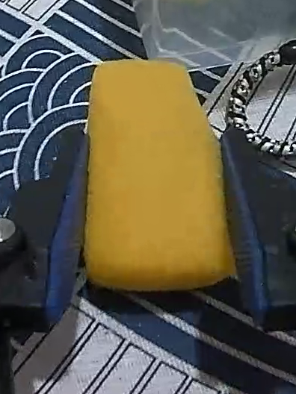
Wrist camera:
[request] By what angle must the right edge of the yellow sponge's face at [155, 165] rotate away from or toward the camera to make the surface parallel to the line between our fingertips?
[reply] Turn it 1 degree toward the camera.
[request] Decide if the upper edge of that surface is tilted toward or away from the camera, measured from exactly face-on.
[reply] Away.
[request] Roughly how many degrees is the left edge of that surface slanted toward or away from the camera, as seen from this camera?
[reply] 1 degree toward.
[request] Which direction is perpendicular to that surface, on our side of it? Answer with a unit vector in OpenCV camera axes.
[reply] x=0.01, y=-0.42, z=-0.91
